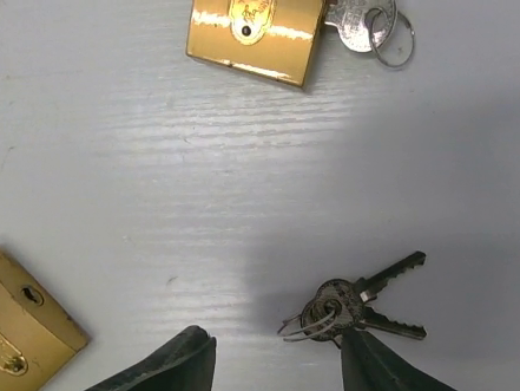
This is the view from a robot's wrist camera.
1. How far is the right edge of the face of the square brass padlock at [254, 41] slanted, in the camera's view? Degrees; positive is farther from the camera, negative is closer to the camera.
-14
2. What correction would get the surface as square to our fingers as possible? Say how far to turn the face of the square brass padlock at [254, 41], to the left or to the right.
Turn it to the right by 11°
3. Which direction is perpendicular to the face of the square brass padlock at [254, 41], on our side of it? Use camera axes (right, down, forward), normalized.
[-0.22, 0.23, -0.95]
